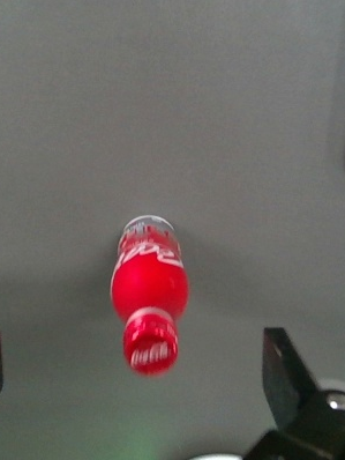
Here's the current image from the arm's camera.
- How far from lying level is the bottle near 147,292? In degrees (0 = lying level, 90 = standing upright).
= 80°.
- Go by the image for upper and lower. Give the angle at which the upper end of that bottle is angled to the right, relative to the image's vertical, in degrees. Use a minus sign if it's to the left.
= -7
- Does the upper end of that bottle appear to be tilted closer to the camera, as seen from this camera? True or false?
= False.
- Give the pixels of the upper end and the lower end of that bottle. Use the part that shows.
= 138,215 and 157,374
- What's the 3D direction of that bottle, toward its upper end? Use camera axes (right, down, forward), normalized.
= x=-0.12, y=-0.42, z=0.90
